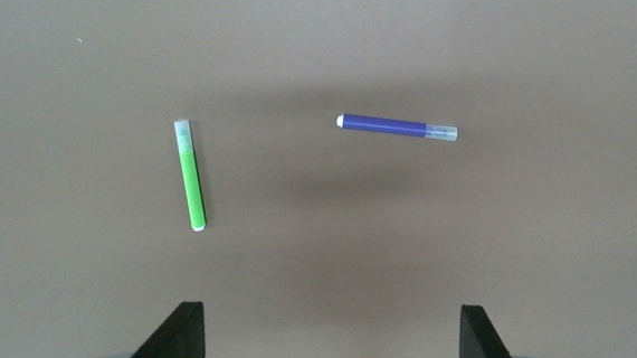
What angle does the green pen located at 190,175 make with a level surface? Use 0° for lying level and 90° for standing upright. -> 2°
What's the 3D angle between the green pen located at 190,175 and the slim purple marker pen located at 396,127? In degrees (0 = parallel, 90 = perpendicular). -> 80°
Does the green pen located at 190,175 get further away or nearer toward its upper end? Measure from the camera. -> nearer
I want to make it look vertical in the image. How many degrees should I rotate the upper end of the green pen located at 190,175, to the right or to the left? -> turn it 10° right
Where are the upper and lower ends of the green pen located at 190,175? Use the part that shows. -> 181,120 and 199,231
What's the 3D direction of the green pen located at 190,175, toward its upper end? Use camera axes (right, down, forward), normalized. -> [-0.08, -0.94, -0.33]
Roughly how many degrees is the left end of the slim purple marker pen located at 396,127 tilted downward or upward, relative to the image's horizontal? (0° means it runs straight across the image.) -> 7° up
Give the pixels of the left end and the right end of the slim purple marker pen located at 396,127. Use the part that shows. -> 336,120 and 457,134
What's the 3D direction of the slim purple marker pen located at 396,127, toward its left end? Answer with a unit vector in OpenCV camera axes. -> [-0.99, -0.11, 0.04]
